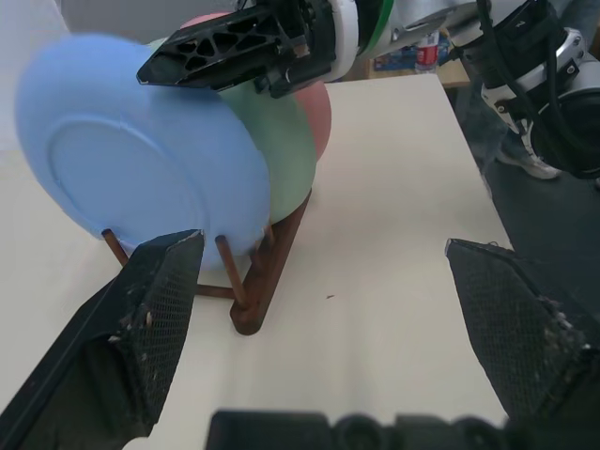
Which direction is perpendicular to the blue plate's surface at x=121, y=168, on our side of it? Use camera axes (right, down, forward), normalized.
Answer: [-0.25, 0.68, -0.69]
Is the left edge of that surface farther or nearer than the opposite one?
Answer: Farther
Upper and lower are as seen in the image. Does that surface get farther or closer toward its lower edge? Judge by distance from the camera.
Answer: Farther
